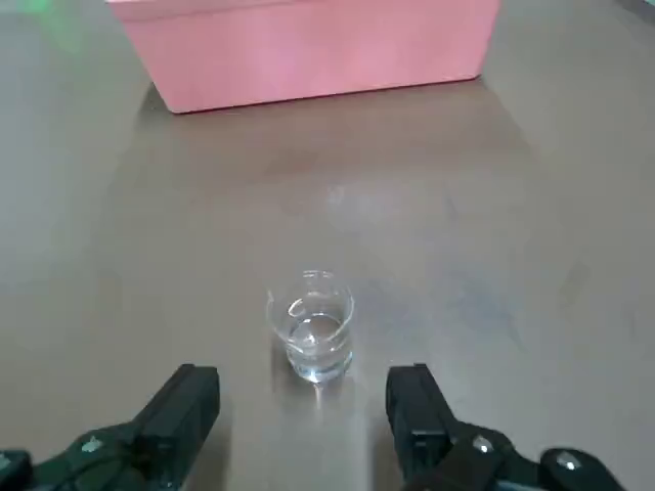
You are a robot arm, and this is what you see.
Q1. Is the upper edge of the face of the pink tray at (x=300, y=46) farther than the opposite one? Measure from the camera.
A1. Nope.

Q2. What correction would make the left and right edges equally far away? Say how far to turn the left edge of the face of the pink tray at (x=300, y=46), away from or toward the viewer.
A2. Turn it away from the viewer by 2 degrees.

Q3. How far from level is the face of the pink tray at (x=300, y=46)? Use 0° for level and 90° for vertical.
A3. 85 degrees.

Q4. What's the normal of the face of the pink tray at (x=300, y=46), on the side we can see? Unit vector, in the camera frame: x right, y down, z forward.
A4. [0.08, 0.82, -0.57]

